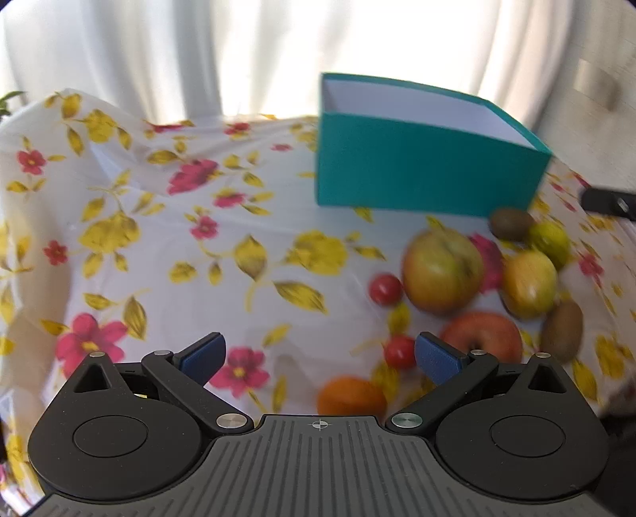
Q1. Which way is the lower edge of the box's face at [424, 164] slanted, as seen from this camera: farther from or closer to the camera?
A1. Farther

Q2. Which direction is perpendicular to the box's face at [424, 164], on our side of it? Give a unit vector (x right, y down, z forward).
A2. (-0.01, 0.74, -0.68)

